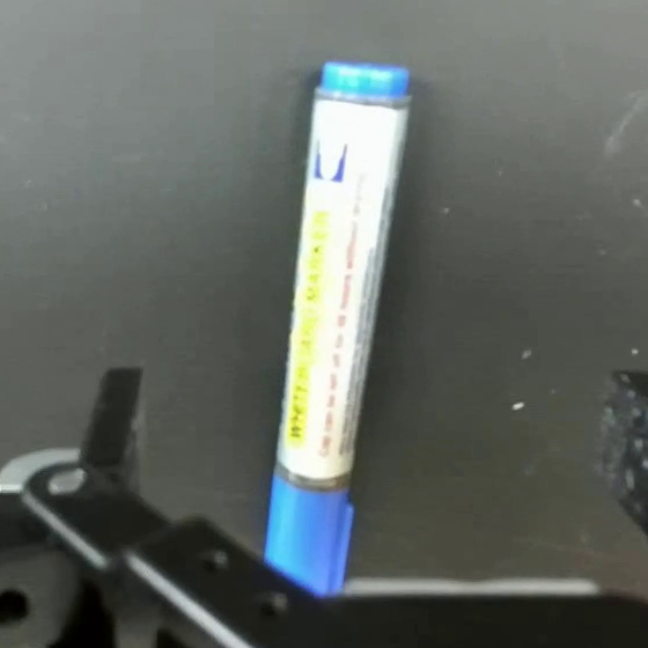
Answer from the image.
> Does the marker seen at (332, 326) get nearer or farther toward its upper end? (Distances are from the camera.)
nearer
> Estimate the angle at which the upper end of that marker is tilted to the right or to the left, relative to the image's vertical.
7 deg right
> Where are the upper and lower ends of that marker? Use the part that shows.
(363, 64) and (300, 591)
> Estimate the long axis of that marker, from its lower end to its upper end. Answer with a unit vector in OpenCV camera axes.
(0.11, -0.92, -0.38)
